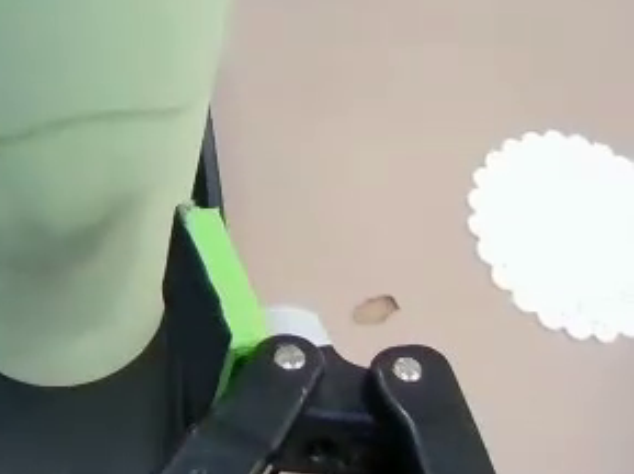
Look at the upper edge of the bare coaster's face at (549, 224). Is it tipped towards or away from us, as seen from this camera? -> Away
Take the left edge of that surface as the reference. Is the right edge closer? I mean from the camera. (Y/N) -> N
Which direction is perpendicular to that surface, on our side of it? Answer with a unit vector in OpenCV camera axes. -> x=0.20, y=-0.61, z=-0.77
